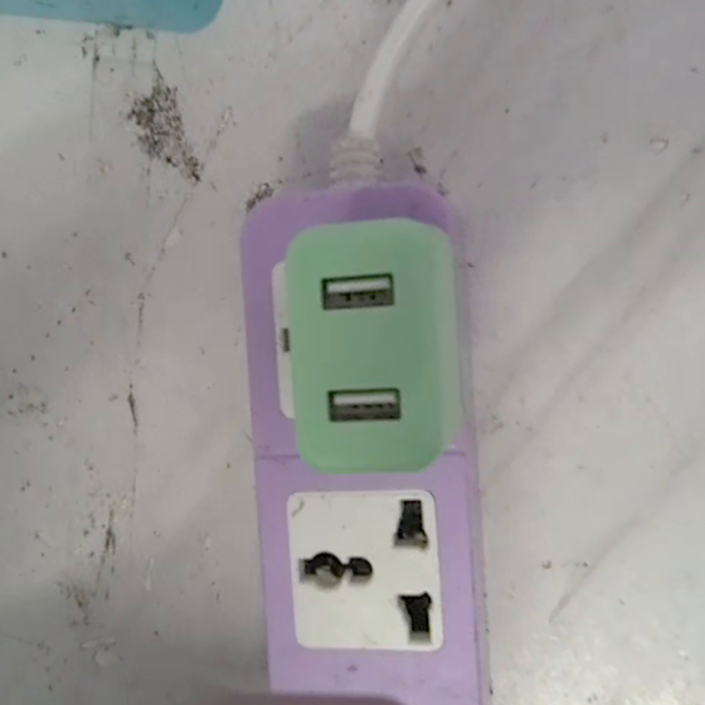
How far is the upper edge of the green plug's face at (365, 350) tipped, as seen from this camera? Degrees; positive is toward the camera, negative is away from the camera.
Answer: 5
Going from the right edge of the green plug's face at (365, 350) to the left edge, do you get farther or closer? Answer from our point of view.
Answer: farther
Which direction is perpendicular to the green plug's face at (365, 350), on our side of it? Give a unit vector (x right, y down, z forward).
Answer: [-0.19, 0.09, -0.98]
